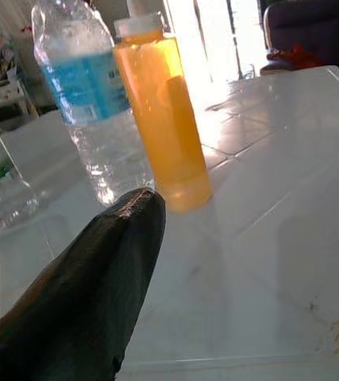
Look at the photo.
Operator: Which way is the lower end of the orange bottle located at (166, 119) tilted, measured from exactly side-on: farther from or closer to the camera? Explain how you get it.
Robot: Ends: lower (188, 210); upper (139, 15)
Axis, upper to lower (right, down, forward): [0.23, 0.84, 0.49]
Result: farther from the camera
